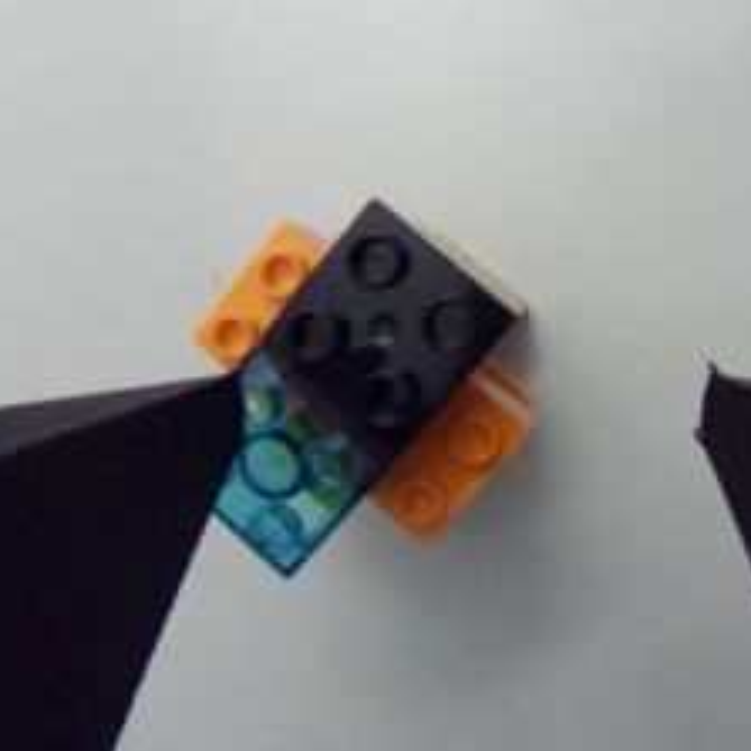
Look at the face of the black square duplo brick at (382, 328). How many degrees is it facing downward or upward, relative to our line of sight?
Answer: down by 3°
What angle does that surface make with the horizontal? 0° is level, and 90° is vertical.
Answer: 6°
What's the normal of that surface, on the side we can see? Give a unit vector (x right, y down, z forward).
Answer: x=-0.11, y=0.12, z=-0.99
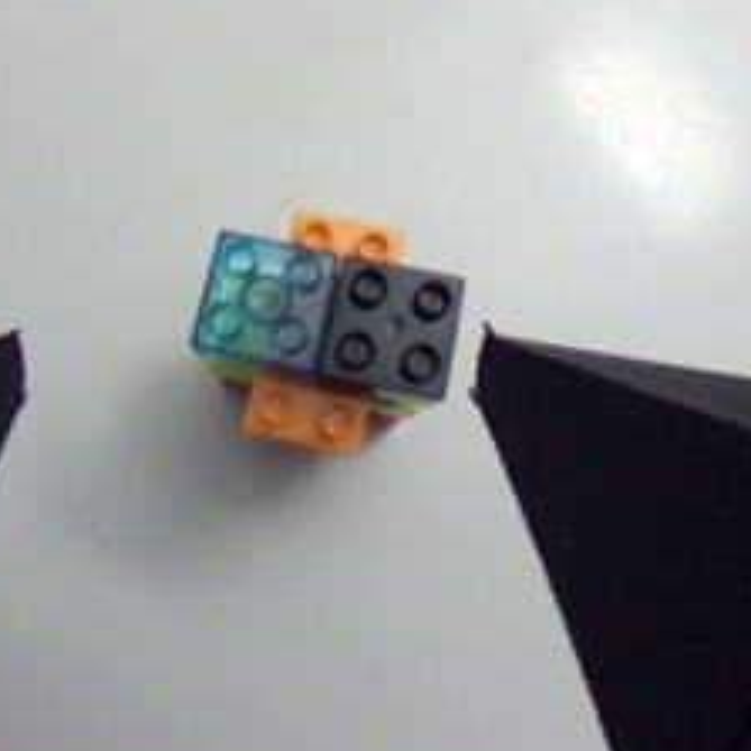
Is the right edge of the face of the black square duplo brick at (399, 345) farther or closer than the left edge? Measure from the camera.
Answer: farther
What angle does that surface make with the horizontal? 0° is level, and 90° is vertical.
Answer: 10°
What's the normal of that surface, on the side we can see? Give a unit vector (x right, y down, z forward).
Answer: x=0.12, y=0.05, z=-0.99
